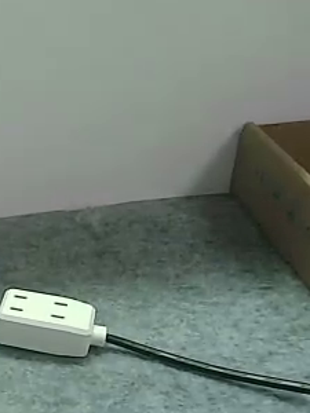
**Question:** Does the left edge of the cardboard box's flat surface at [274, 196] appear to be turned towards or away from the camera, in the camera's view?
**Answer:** Away.

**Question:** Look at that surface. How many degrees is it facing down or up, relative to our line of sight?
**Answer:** 3° down.

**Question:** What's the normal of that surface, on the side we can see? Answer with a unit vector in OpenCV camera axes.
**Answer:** (-0.97, 0.03, -0.25)

